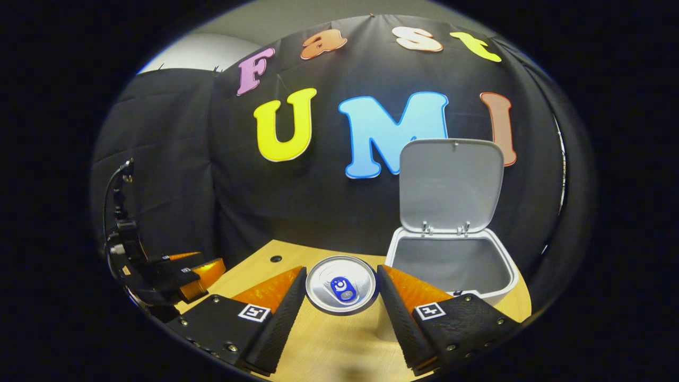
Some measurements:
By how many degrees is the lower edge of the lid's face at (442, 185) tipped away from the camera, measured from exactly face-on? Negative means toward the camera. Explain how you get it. Normal (right, down, forward): (-0.37, 0.40, -0.84)
Result: 21
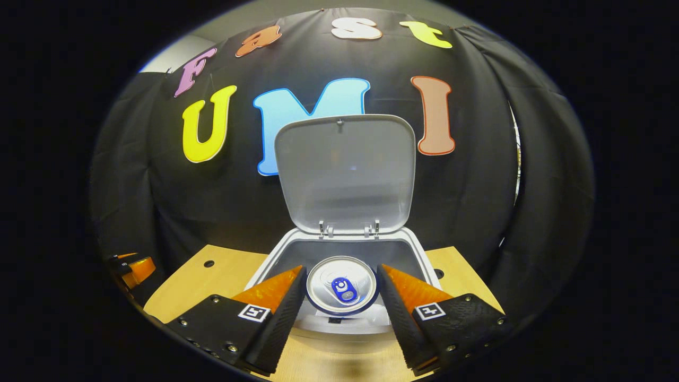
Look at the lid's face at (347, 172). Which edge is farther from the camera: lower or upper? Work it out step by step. Normal (right, down, forward): (-0.10, 0.41, -0.91)
Result: The lower edge.
